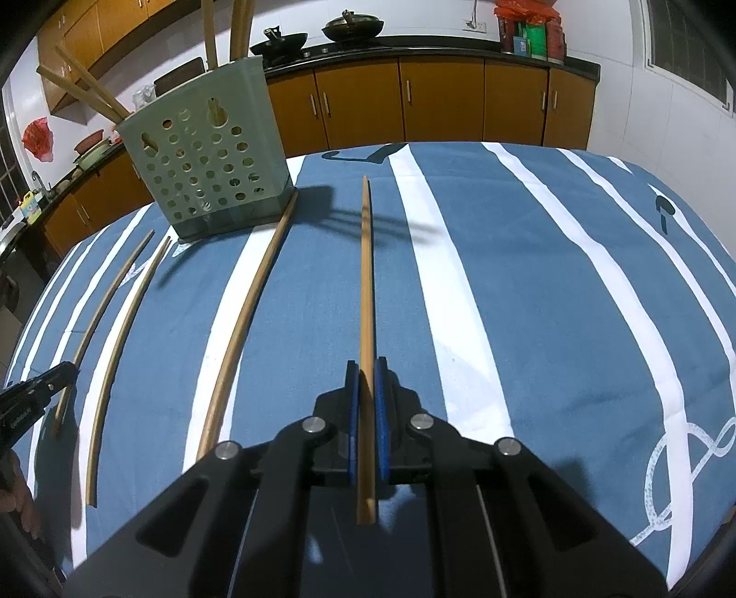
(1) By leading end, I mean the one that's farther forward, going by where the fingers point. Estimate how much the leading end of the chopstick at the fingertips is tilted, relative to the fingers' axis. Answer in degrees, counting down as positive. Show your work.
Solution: Ends: upper (366, 176); lower (367, 525)
Axis, lower to upper (right, down, forward): (0.00, -0.75, 0.66)
Fingers: (-0.01, -0.25, 0.97)
Result: -34
